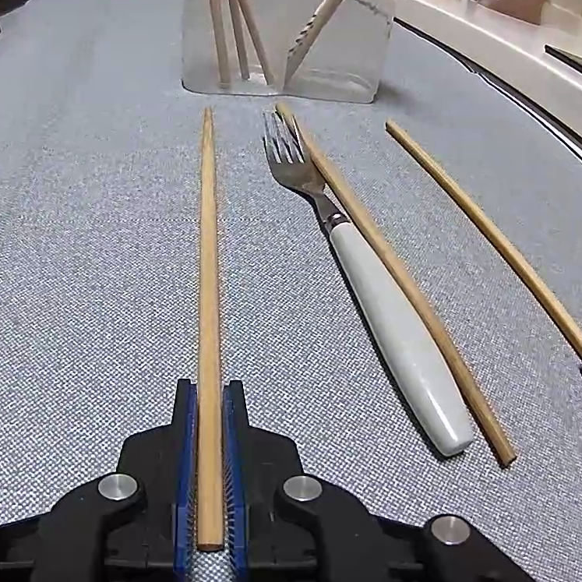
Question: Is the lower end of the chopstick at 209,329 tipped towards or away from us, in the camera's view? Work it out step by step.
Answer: Ends: lower 210,550; upper 208,107
Axis, upper to lower (right, down, forward): [0.13, 0.68, -0.72]
Result: Towards us

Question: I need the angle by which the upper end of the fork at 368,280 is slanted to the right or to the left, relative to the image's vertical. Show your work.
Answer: Ends: upper 259,117; lower 462,450
Result: To the left by 31°

